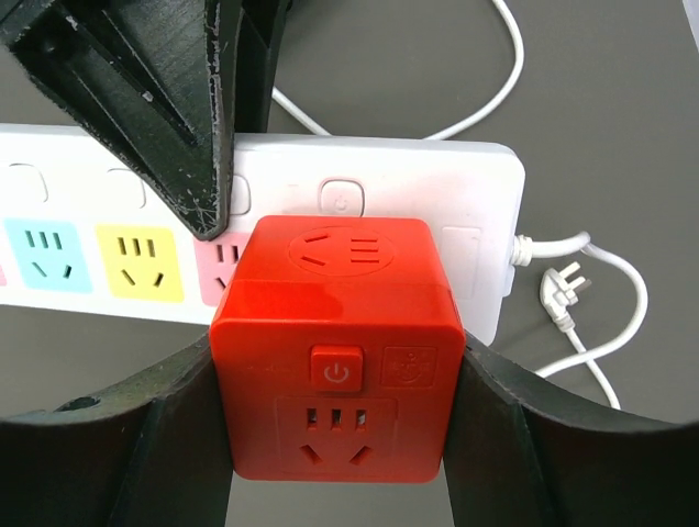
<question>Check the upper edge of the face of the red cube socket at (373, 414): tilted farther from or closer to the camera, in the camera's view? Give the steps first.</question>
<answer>Normal (right, down, forward): [0.00, 0.42, -0.91]
Result: closer</answer>
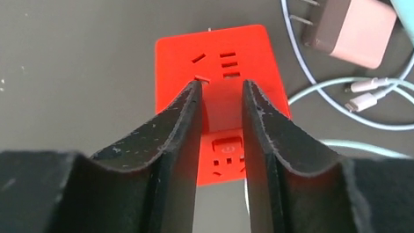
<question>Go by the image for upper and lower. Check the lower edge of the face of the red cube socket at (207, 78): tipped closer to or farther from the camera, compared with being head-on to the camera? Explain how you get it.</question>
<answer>Normal (right, down, forward): [-0.06, -0.42, -0.90]
Result: closer</answer>
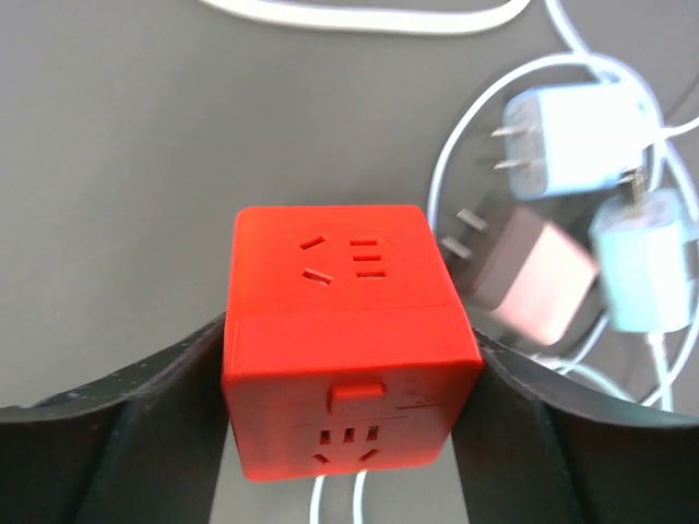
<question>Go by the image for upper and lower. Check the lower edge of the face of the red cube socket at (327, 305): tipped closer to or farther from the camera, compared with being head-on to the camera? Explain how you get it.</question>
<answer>Normal (right, down, forward): [0.09, -0.71, -0.70]
Result: closer</answer>
